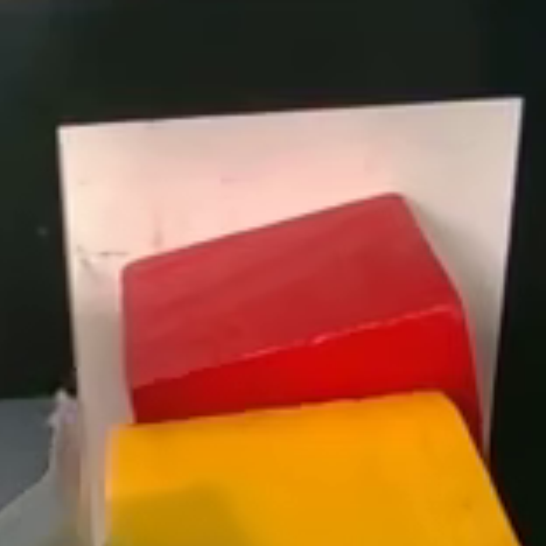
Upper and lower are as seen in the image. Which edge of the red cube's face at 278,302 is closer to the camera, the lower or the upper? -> the lower edge
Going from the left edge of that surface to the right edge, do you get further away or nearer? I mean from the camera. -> nearer
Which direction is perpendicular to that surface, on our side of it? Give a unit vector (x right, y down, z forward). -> x=-0.22, y=-0.88, z=-0.43
